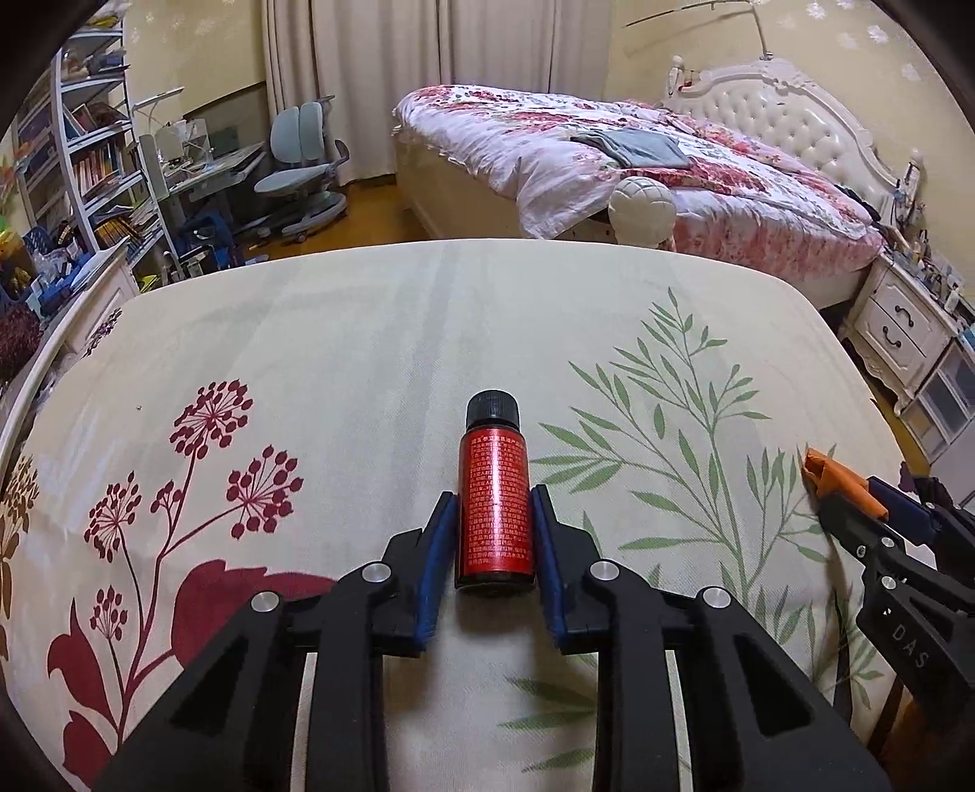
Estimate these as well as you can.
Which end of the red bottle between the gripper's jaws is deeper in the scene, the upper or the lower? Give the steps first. Ends: upper [492, 390]; lower [495, 594]
Axis, lower to upper (right, down, forward): (0.00, -0.68, 0.73)
Result: Upper.
